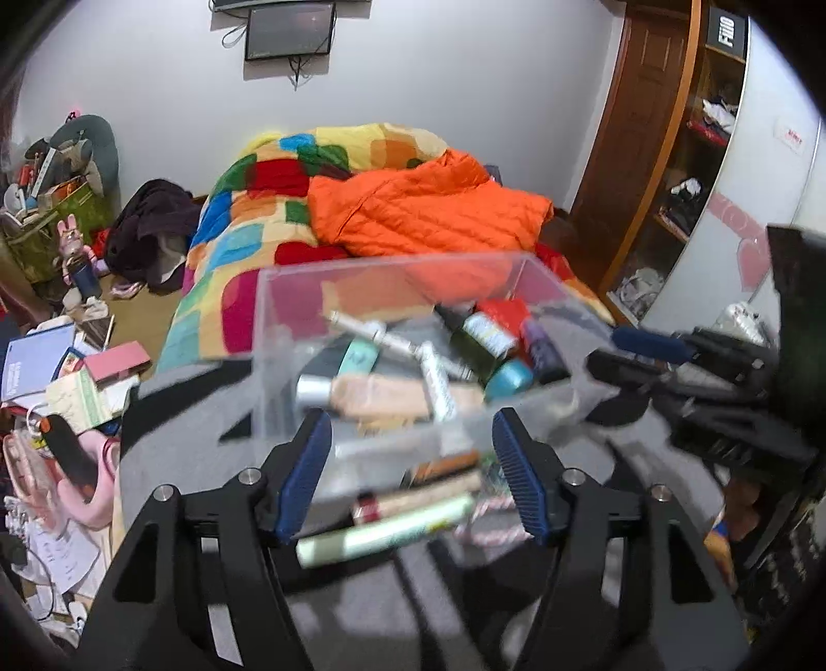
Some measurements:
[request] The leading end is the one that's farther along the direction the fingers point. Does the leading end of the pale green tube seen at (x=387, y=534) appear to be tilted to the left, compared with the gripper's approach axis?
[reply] nope
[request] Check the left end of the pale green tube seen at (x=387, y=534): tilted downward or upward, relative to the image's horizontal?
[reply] downward
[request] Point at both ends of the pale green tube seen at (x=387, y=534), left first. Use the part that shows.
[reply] (x=296, y=555) and (x=476, y=502)
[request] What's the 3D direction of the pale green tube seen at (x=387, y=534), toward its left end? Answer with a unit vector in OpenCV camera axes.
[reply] (-0.93, 0.19, -0.31)
